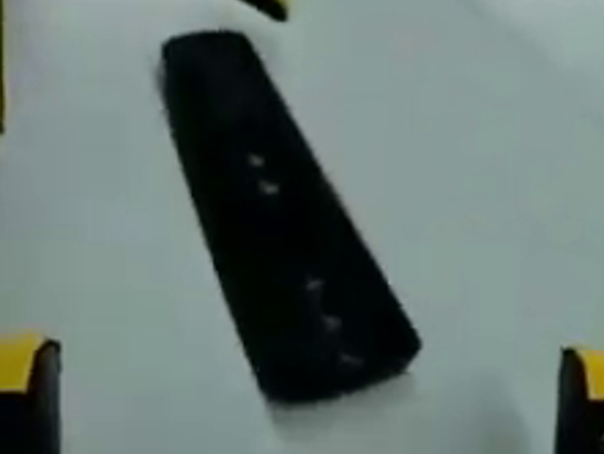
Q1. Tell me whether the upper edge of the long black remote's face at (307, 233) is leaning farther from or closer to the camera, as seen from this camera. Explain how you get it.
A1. Normal (right, down, forward): x=-0.04, y=-0.58, z=-0.82
Result: farther from the camera

